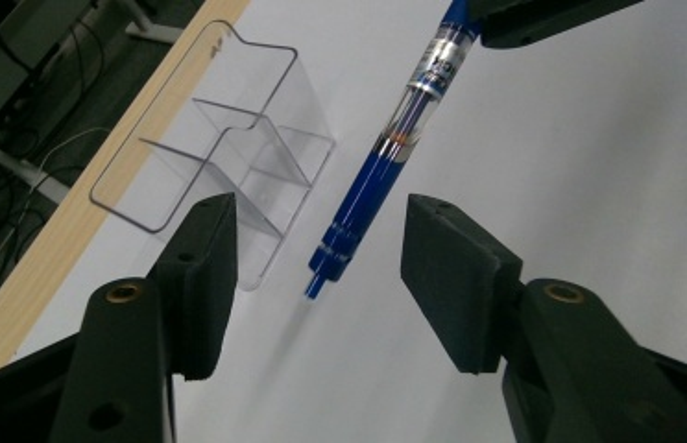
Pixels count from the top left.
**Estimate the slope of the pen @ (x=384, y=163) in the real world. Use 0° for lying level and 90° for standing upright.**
20 deg

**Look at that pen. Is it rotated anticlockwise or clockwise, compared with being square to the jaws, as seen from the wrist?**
Clockwise

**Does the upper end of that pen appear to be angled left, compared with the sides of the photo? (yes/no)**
No

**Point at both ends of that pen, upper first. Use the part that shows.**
(x=472, y=3) and (x=310, y=298)

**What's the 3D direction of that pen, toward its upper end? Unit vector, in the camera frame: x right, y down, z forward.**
[0.47, -0.87, -0.11]

